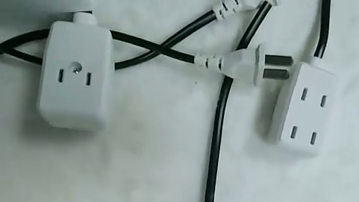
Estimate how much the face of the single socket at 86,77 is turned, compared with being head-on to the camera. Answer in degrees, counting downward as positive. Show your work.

Normal (right, down, forward): [0.06, -0.38, -0.92]
Result: -26

